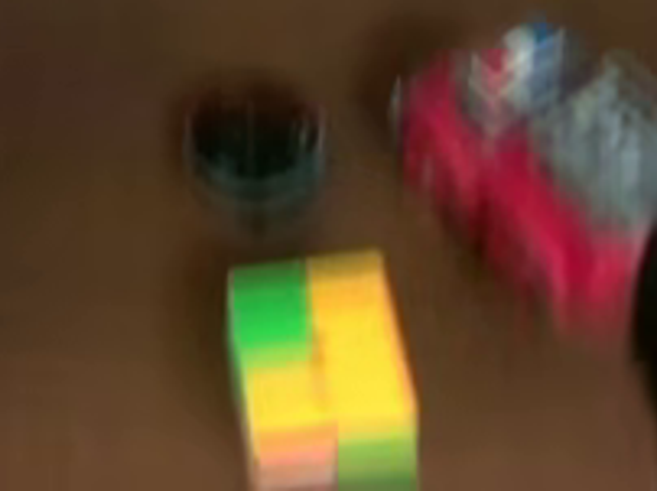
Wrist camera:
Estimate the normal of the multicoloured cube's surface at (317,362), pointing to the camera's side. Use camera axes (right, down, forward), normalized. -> [-0.04, -0.40, -0.92]
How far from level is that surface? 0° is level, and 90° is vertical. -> 3 degrees.
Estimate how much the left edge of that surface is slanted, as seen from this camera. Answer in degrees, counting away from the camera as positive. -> 3
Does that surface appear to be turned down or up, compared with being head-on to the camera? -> Up.
